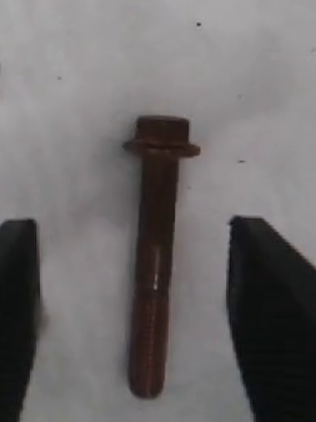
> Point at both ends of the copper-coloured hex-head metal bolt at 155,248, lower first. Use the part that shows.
143,398 and 166,116
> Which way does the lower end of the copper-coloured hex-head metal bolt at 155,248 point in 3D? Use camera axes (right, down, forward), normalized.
[-0.09, 0.98, 0.17]
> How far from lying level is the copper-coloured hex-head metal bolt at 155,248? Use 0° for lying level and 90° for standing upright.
3 degrees.
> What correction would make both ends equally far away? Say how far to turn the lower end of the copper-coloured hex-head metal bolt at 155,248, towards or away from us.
Turn it 14 degrees towards us.
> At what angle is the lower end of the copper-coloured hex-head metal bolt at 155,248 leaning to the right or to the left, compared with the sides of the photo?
5 degrees left.
